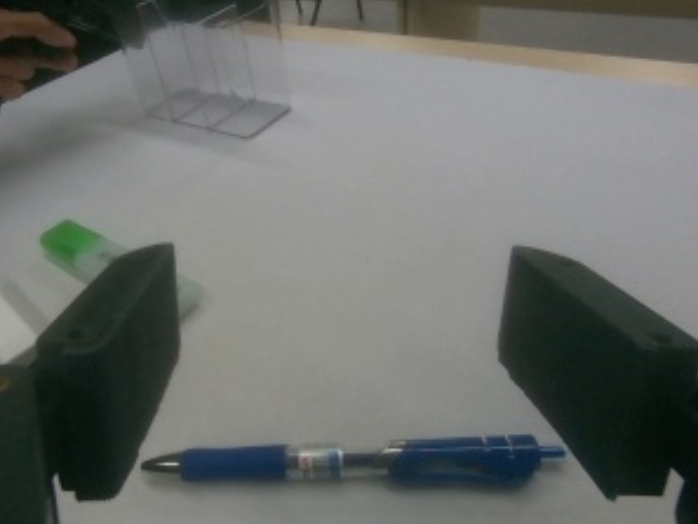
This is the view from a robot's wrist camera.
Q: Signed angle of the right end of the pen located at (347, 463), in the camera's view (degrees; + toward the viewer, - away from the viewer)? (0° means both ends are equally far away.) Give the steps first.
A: Ends: right (565, 459); left (142, 465)
Axis, left to right (right, down, forward): (1.00, -0.07, -0.03)
Result: 3
